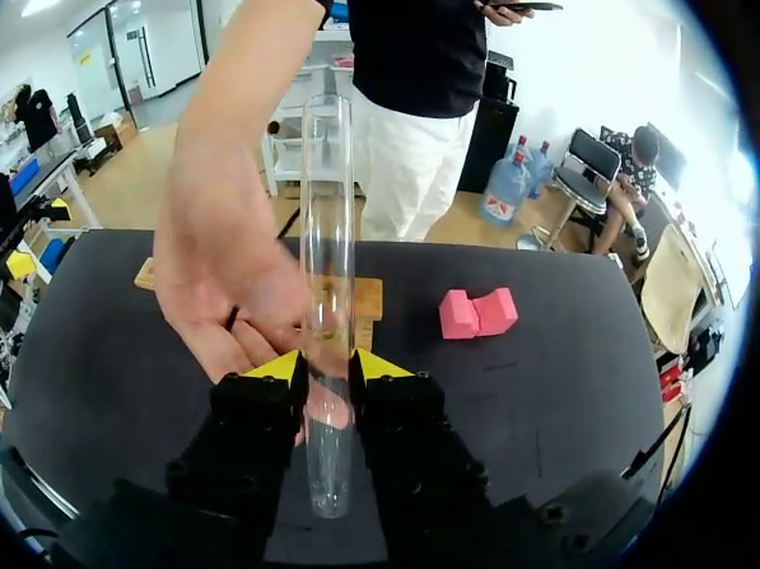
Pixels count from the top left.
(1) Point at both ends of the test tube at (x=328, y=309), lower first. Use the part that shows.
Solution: (x=332, y=518) and (x=328, y=95)
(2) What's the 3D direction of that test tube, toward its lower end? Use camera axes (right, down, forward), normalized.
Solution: (0.03, 1.00, -0.04)
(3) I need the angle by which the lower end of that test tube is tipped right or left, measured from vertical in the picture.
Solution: 1° right.
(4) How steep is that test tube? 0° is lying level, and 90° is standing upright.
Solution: 33°.
